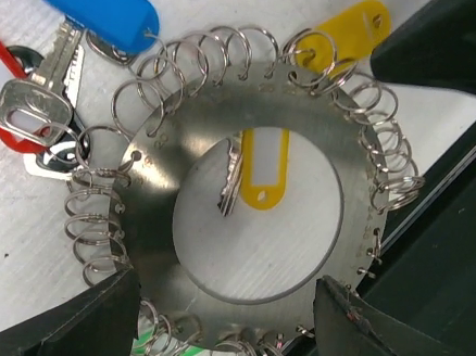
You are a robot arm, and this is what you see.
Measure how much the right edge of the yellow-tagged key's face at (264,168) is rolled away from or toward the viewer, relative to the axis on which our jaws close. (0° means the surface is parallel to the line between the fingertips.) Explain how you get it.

Normal (right, down, forward): x=0.29, y=0.14, z=-0.95
Line between the fingertips: x=1.00, y=0.01, z=-0.02
Result: Away by 18°

